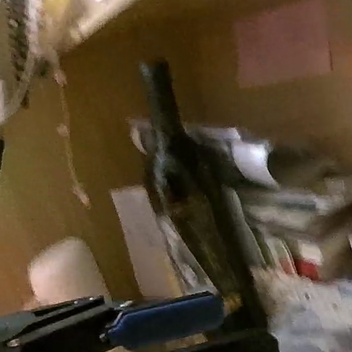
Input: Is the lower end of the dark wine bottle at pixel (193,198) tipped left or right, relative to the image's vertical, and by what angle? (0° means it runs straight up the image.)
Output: 23° right
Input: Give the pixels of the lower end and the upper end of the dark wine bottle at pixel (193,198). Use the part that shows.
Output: (260,329) and (144,61)
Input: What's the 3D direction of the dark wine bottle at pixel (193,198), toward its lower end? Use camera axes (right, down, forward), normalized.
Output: [0.42, 0.91, 0.02]
